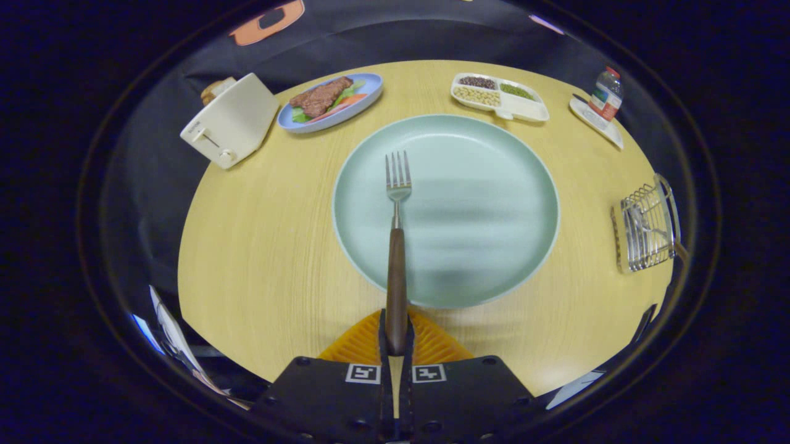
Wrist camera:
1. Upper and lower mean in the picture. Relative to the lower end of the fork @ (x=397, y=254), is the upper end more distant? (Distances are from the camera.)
Yes
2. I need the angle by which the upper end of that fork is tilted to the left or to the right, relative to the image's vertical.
To the right by 1 deg
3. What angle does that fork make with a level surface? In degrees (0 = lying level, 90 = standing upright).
18 deg
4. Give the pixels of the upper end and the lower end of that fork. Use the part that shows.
(x=399, y=151) and (x=396, y=355)
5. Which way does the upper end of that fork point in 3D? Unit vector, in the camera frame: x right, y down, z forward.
x=0.02, y=-0.78, z=0.62
